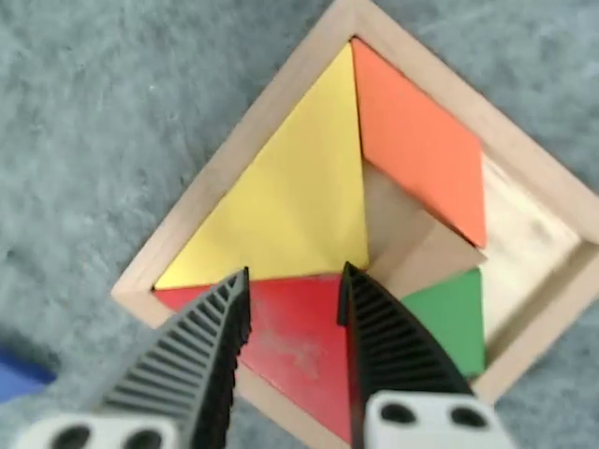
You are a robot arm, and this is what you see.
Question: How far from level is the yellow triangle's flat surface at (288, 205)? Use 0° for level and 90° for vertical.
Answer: 2 deg.

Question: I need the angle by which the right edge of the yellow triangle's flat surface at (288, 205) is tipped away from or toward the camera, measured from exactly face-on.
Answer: 4 deg toward the camera.

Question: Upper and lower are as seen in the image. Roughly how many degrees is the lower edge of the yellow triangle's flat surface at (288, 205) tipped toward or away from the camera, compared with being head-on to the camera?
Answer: 8 deg away from the camera.

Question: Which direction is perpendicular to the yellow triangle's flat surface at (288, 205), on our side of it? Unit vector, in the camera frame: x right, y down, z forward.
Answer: [-0.04, 0.18, -0.98]

